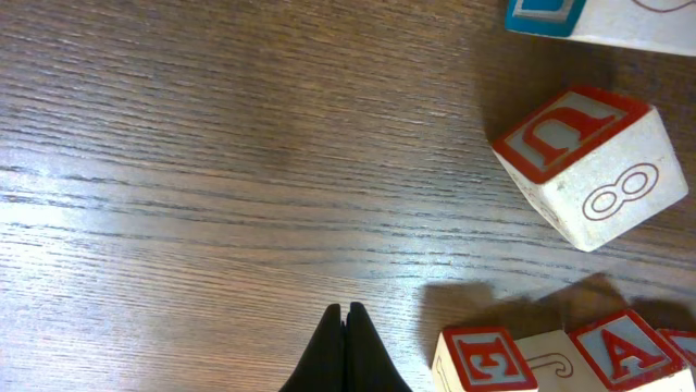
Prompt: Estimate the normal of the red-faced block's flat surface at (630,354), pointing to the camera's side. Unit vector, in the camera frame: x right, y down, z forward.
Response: (-0.40, -0.73, -0.56)

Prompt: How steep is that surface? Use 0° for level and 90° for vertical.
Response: 84 degrees

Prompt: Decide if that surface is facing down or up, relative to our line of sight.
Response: up

